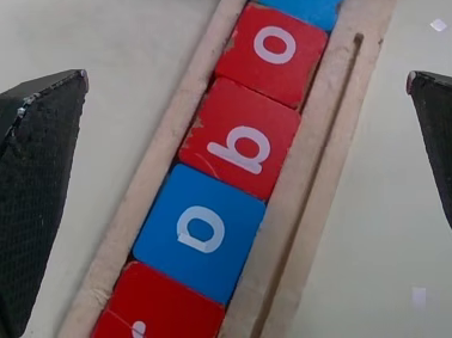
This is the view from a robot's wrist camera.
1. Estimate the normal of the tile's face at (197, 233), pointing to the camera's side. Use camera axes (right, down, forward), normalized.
x=0.07, y=-0.18, z=-0.98
